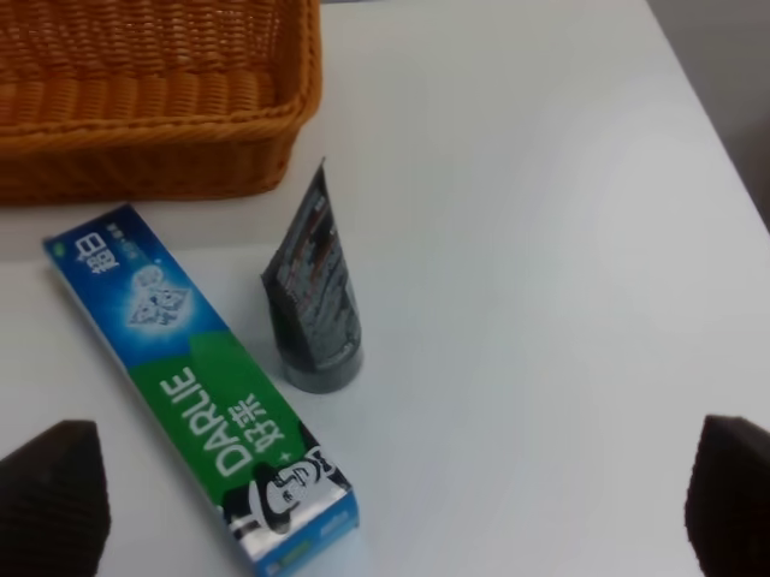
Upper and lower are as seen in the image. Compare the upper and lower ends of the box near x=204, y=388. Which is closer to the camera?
The lower end

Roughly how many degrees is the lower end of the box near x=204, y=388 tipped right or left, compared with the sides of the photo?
35° right

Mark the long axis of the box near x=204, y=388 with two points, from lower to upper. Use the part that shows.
x=320, y=555 and x=83, y=218

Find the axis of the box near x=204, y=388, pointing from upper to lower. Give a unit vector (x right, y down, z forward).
x=0.61, y=0.63, z=-0.48

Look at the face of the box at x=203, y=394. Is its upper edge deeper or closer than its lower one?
Deeper

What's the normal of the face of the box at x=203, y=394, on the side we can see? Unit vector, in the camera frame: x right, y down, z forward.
x=0.00, y=-0.60, z=-0.80

